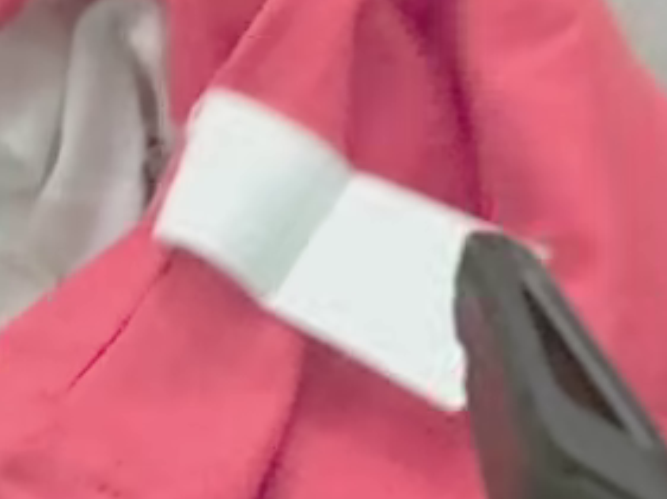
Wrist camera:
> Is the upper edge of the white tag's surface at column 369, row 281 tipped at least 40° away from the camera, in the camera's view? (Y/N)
N
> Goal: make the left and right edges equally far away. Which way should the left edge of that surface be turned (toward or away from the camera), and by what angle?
Turn it 13° toward the camera.
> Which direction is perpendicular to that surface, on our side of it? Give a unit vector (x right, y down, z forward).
(-0.23, -0.47, -0.85)
